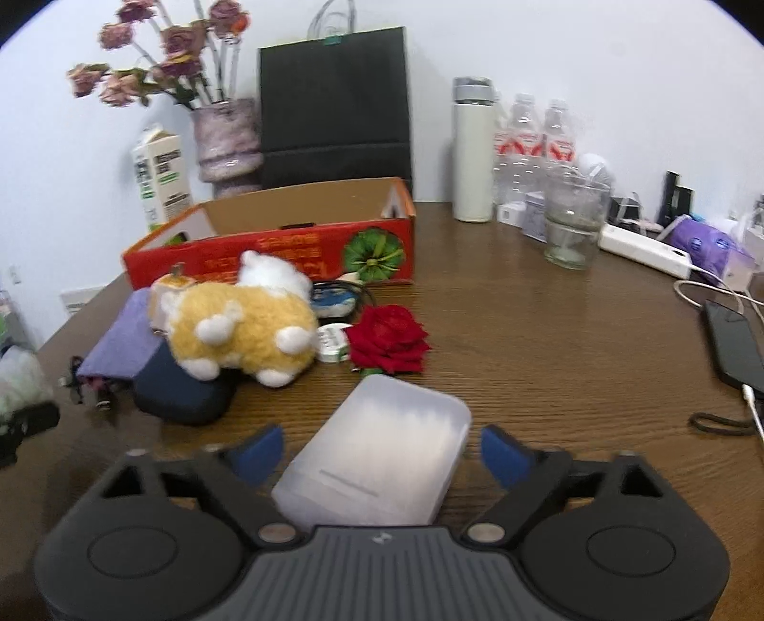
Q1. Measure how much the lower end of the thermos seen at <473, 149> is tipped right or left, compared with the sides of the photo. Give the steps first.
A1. Ends: lower <470, 223>; upper <474, 76>
Result: 2 degrees left

